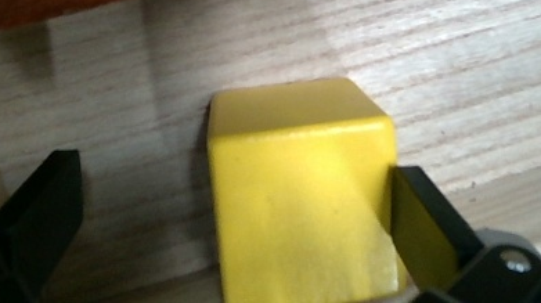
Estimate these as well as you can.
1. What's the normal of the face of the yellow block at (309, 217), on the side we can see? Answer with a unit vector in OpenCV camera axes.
x=0.06, y=0.32, z=-0.94
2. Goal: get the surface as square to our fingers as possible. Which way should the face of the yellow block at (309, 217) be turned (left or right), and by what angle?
Turn it 4 deg left.
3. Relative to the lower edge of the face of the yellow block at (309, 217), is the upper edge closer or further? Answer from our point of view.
Closer.
